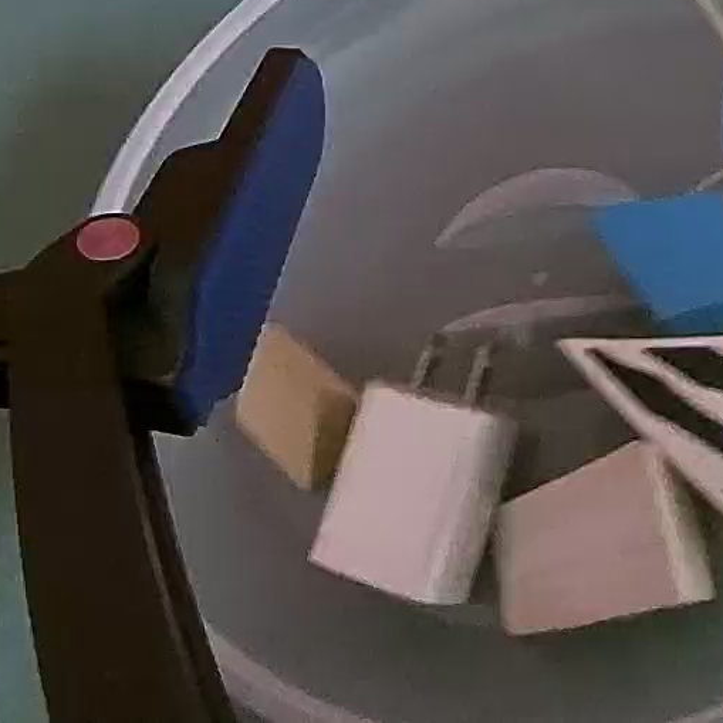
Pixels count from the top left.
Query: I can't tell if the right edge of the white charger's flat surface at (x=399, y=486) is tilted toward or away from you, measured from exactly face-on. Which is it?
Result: Toward
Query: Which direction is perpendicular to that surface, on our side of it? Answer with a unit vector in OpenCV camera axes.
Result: [-0.41, -0.23, -0.88]
